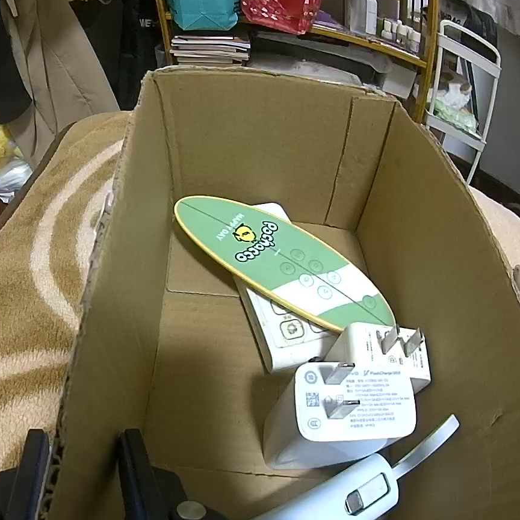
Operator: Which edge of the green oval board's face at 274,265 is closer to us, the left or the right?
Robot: The left edge
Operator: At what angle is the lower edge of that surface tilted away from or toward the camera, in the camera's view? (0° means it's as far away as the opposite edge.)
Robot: 40° toward the camera
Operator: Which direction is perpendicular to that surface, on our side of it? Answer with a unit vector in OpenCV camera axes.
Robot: [0.11, -0.64, -0.76]
